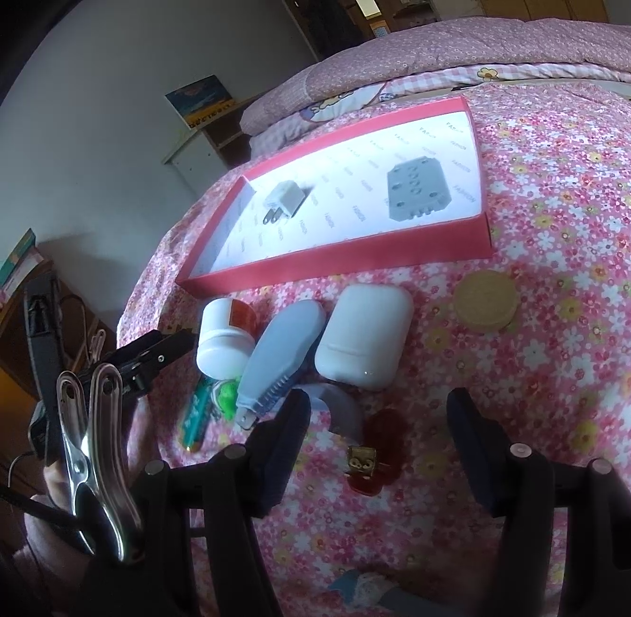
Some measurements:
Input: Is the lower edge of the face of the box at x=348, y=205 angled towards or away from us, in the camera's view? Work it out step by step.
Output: Normal (right, down, forward): x=-0.55, y=-0.48, z=-0.69
Result: Towards
